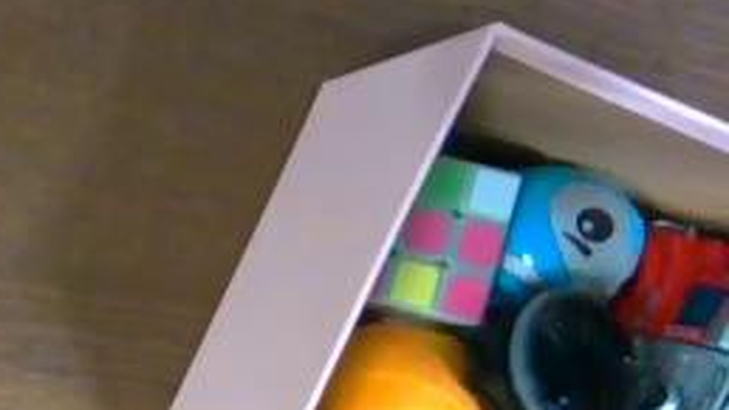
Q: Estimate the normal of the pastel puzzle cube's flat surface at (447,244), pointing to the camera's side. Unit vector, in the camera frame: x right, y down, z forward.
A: [0.46, -0.06, -0.88]
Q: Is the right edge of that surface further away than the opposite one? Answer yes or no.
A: yes
